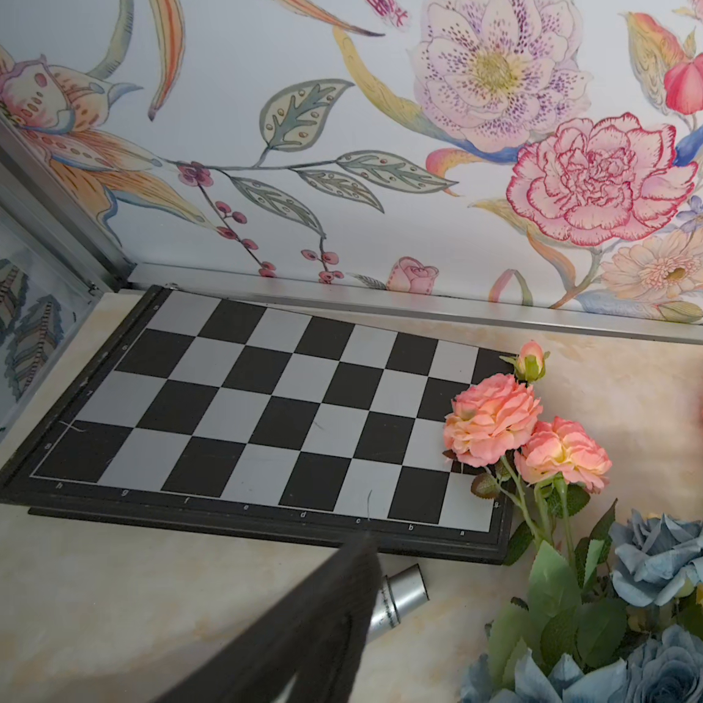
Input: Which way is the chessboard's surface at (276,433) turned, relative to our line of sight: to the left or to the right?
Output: left
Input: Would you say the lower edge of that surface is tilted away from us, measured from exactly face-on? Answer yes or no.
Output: no
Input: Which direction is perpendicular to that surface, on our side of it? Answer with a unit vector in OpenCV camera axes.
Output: [-0.20, -0.50, -0.84]
